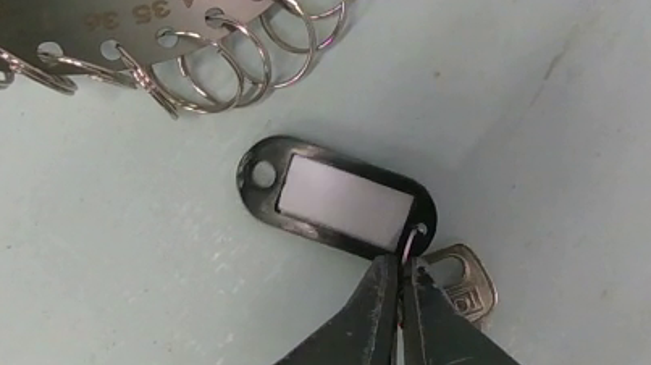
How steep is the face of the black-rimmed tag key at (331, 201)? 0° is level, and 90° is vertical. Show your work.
Normal (right, down, forward): (-0.09, 0.01, -1.00)
Up: (-0.07, -0.02, -1.00)
Result: 2 deg
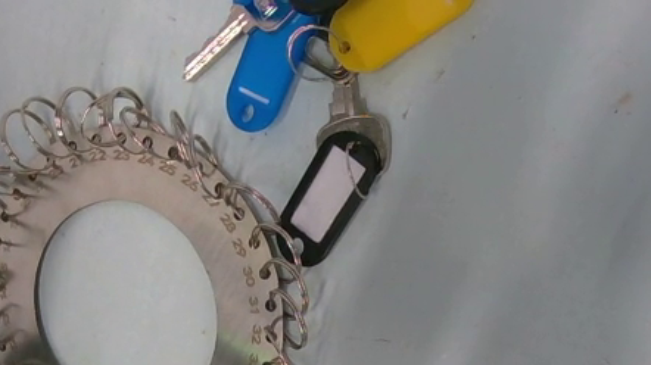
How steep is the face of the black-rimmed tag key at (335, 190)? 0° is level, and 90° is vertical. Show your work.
Normal (right, down, forward): (-0.36, -0.06, -0.93)
Up: (-0.35, -0.10, -0.93)
Result: 2 deg
